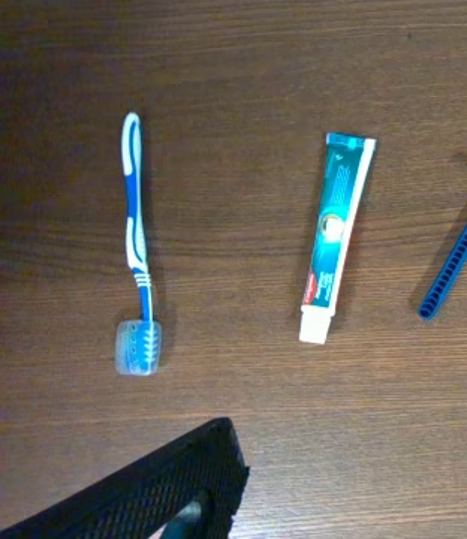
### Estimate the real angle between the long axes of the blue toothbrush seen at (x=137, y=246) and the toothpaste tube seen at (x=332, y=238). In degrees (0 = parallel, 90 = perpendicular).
18 degrees

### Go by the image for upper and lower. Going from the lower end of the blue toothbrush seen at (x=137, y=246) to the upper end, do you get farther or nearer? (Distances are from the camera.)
Farther

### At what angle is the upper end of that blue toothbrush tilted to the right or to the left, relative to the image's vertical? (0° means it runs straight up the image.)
4 degrees to the left

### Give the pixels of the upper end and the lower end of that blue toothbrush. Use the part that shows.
(x=128, y=112) and (x=146, y=375)

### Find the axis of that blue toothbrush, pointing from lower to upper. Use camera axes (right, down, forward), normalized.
(-0.08, -0.97, 0.21)

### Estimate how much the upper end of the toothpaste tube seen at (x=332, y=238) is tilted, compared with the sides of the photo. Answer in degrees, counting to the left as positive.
-12

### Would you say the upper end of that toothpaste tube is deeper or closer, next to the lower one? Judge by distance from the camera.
Deeper

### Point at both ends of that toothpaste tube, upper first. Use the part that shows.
(x=353, y=134) and (x=311, y=342)

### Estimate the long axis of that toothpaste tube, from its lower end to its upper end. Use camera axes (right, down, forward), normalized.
(0.22, -0.97, 0.15)

